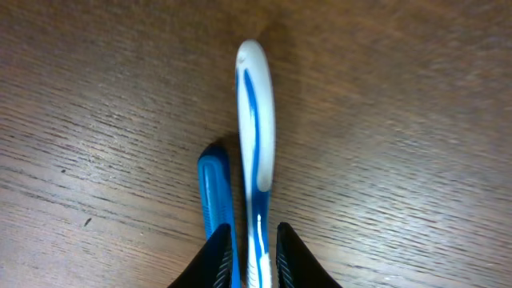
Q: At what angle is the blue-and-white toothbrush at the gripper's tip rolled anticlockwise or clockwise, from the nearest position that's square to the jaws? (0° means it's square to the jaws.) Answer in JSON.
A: {"direction": "anticlockwise", "degrees": 2}
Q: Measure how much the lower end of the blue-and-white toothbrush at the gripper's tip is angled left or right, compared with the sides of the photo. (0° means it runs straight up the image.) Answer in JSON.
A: {"direction": "right", "degrees": 1}
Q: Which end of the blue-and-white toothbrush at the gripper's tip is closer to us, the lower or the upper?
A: Upper.
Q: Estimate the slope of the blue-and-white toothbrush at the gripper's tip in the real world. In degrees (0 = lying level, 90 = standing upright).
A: 1 deg.
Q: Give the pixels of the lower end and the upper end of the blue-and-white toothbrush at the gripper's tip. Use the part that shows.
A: (259, 287) and (253, 40)
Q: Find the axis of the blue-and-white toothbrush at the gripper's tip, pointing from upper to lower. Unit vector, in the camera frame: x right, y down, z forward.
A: (0.02, 0.90, 0.44)
